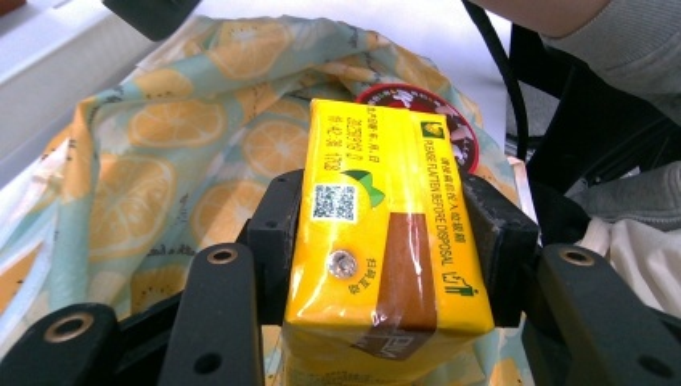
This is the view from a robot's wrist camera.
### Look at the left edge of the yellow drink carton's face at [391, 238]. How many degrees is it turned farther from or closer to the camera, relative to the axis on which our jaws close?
5° closer to the camera

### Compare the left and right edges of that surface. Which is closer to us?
the left edge

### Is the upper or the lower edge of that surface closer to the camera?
the lower edge

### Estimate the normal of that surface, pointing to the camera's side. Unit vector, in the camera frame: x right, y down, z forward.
[0.10, -0.61, -0.79]

